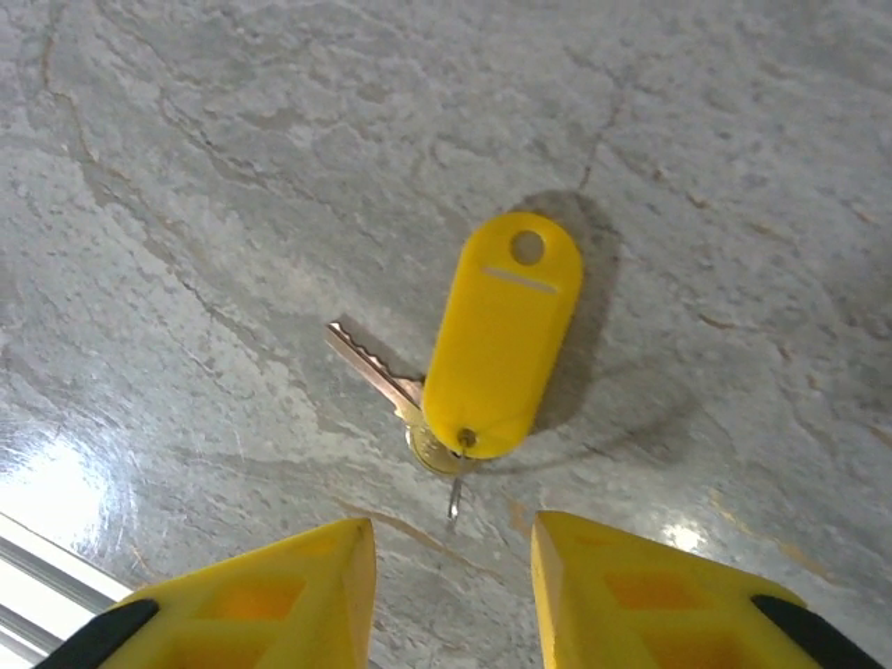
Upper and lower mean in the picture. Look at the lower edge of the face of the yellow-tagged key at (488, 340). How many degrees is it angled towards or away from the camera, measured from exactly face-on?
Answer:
13 degrees away.
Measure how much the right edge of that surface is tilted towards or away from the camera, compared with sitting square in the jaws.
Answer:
12 degrees towards.
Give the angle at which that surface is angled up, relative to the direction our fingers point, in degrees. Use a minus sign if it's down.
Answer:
13
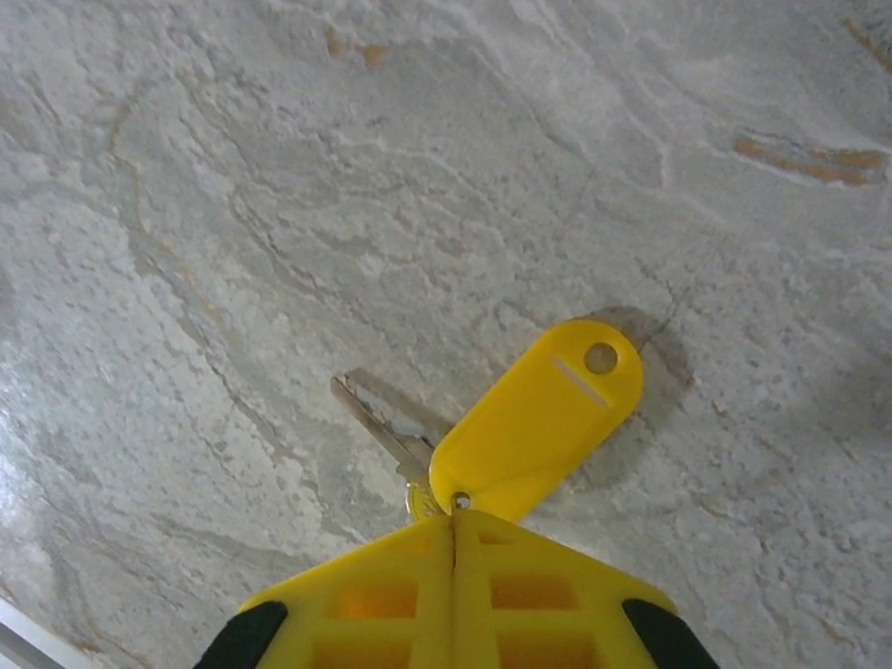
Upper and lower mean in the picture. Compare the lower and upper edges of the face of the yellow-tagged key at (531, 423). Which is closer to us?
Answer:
Upper.
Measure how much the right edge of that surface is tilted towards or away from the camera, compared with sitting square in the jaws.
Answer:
7 degrees towards.
